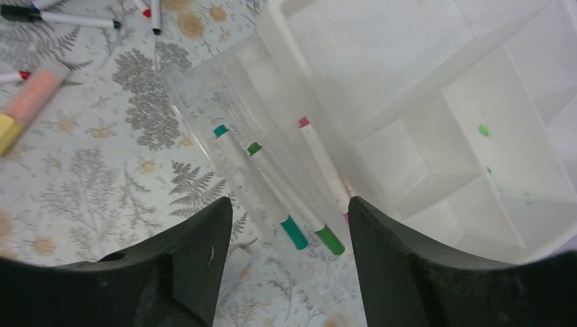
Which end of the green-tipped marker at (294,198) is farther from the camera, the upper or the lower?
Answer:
the lower end
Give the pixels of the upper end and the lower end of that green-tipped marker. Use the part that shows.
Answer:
(249,146) and (341,253)
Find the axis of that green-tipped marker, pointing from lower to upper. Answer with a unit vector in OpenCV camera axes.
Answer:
[-0.62, -0.75, -0.22]
